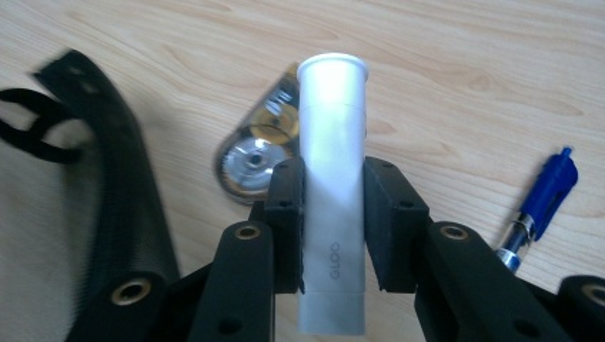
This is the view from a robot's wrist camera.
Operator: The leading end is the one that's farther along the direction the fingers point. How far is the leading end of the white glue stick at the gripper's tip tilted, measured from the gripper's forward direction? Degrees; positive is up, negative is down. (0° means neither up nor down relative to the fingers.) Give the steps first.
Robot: Ends: upper (x=330, y=53); lower (x=334, y=334)
Axis, lower to upper (right, down, forward): x=0.00, y=-0.99, z=0.17
Fingers: x=-0.01, y=-0.30, z=0.96
Result: 63
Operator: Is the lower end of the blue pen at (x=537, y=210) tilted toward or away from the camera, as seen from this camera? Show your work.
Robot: Ends: lower (x=502, y=266); upper (x=575, y=149)
Axis, upper to lower (right, down, forward): x=-0.65, y=0.72, z=-0.25
Result: toward
